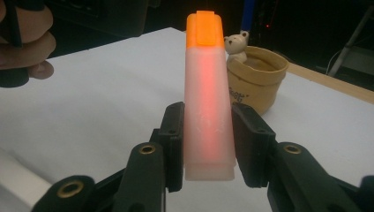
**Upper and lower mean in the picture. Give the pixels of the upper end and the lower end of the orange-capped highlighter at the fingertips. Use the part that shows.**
x=206, y=10 and x=208, y=179

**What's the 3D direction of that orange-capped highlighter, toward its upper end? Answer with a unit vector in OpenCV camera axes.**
x=0.02, y=-0.93, z=0.36

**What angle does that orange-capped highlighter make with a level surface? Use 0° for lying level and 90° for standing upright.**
30°

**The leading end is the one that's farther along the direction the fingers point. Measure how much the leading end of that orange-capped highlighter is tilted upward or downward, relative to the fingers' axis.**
up by 51°

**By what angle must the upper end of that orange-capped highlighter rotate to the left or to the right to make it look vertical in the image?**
turn it right by 1°

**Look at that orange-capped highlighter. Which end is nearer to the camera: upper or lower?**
lower

